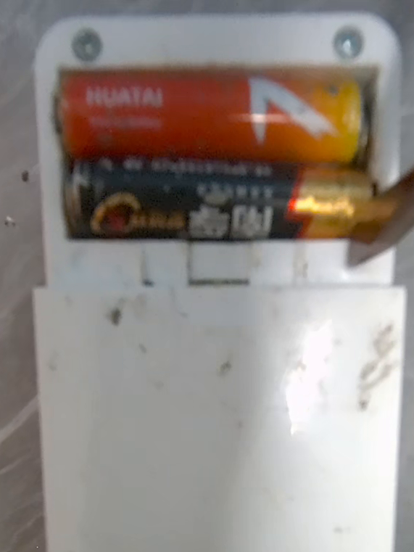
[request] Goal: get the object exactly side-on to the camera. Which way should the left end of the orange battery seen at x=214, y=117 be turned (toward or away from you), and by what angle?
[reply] Turn it toward me by 2°.
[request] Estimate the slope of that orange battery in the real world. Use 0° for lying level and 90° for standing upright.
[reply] 24°.
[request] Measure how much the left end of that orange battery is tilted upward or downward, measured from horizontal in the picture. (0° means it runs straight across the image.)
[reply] Up by 1°.
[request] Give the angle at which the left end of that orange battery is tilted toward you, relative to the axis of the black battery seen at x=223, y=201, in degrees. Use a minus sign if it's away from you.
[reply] 1
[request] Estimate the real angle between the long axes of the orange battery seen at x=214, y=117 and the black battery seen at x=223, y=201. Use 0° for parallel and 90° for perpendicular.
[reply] 1°.
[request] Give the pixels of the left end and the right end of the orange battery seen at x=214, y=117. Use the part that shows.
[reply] x=56, y=114 and x=369, y=121
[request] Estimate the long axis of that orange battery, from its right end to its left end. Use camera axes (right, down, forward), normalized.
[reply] [-1.00, -0.02, 0.04]
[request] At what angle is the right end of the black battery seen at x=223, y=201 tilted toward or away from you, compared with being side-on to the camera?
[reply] Toward by 2°.
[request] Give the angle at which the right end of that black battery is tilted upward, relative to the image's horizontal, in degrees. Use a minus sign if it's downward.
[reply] -1
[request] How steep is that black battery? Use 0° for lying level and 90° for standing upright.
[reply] 23°.
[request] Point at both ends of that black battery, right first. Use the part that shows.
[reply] x=381, y=205 and x=63, y=198
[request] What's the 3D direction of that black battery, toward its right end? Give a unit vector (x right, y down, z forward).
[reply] [1.00, 0.02, -0.06]
